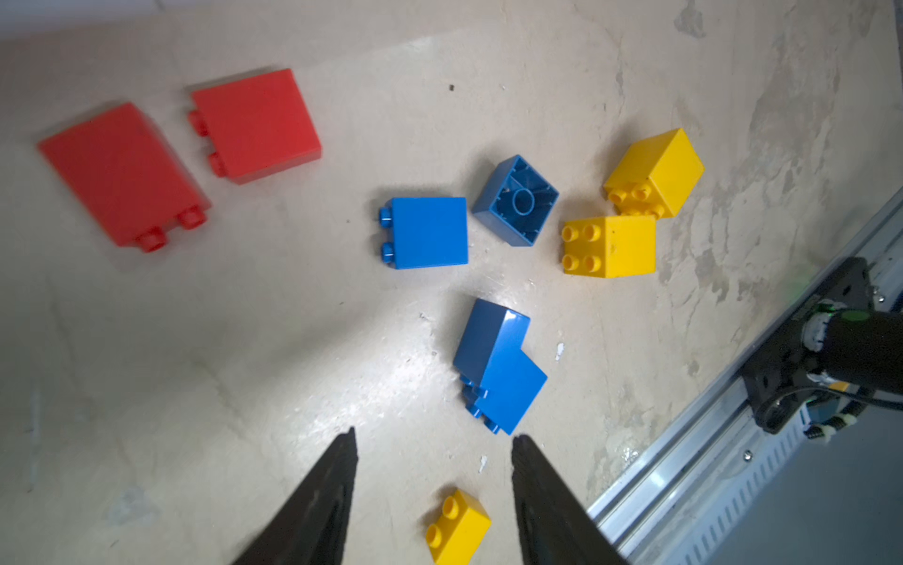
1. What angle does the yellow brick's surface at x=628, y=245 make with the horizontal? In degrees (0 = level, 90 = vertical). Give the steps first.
Normal (right, down, forward): (0.37, 0.09, -0.93)
Up: (0.38, 0.09, -0.92)
Result: 1°
